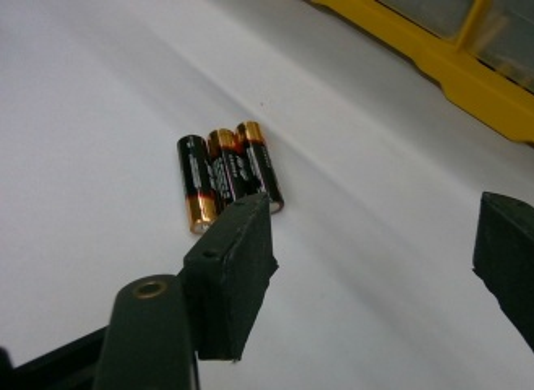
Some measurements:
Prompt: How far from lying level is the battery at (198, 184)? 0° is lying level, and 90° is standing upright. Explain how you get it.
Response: Ends: upper (190, 135); lower (206, 232)
Axis, lower to upper (right, down, forward): x=-0.22, y=-0.84, z=0.50
Up: x=-0.07, y=-0.52, z=-0.85
Result: 1 degree

